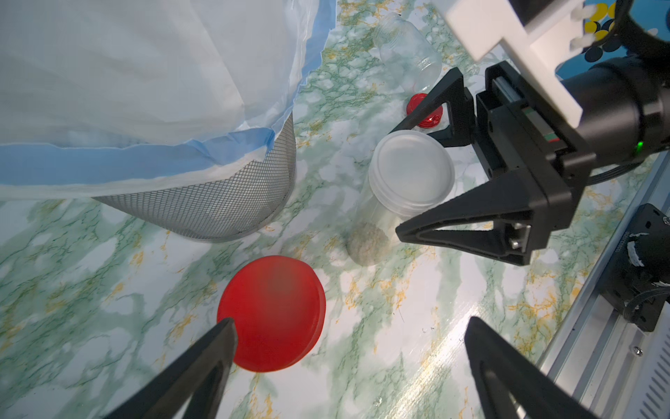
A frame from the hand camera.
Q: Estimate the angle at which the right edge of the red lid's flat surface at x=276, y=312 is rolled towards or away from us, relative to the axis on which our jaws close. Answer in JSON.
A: {"direction": "away", "degrees": 7}
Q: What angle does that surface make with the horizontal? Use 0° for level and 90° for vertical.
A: 1°.
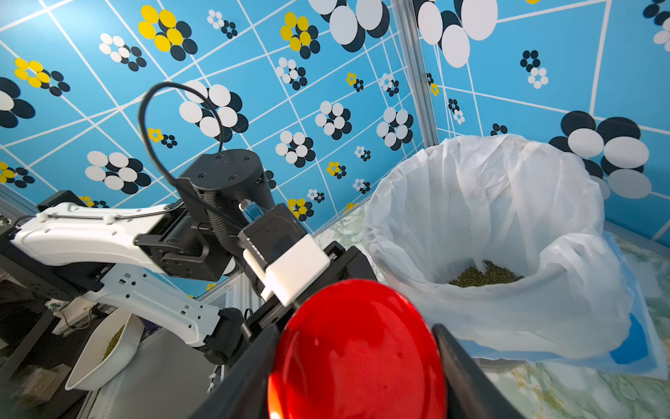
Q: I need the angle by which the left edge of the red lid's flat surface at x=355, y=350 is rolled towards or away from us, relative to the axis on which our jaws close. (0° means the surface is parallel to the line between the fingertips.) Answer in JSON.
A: {"direction": "away", "degrees": 5}
